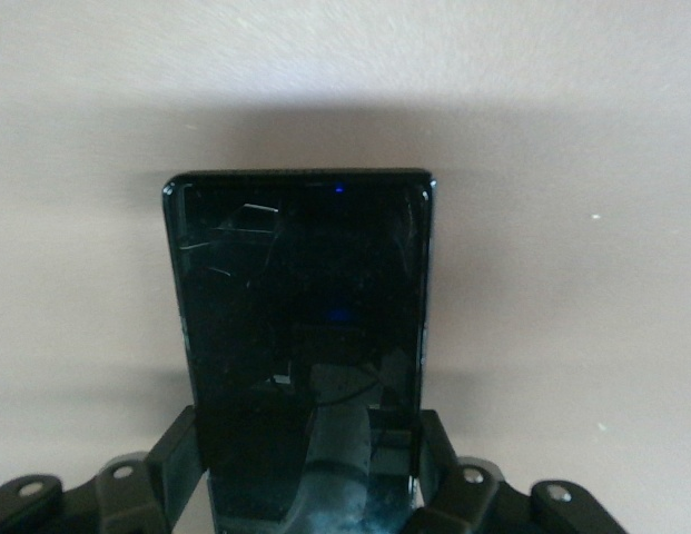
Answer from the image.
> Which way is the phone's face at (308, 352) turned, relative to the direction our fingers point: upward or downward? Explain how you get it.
Normal (right, down, forward): [-0.02, 0.31, -0.95]
Fingers: [-0.01, -0.11, 0.99]
Result: Downward
